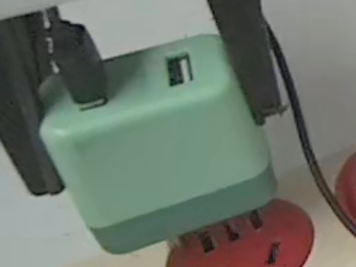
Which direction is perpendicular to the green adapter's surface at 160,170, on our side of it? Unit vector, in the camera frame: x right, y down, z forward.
(-0.01, 0.63, -0.77)
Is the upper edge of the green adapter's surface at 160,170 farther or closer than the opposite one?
Closer
